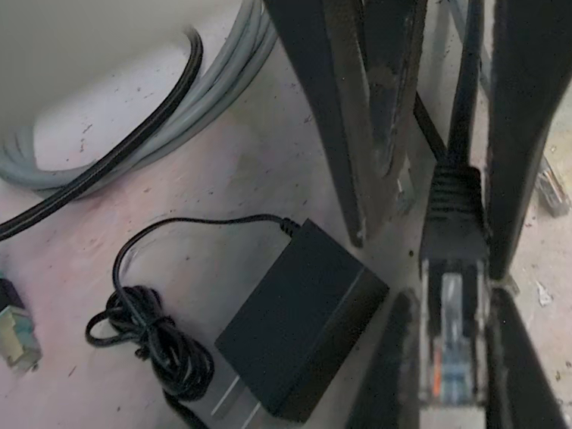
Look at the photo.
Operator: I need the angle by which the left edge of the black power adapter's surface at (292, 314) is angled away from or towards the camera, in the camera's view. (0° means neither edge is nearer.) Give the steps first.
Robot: Normal (right, down, forward): [-0.49, -0.38, -0.79]
Result: 30 deg away from the camera
